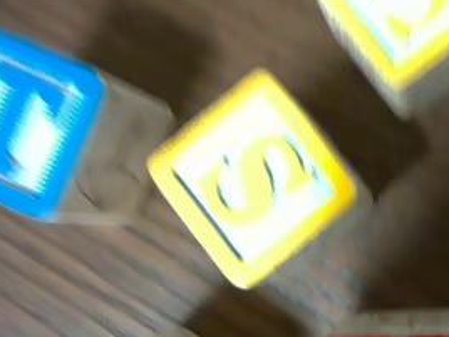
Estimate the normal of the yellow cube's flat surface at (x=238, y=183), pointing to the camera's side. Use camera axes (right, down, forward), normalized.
x=-0.36, y=-0.12, z=-0.93

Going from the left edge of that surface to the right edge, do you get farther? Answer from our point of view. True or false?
false

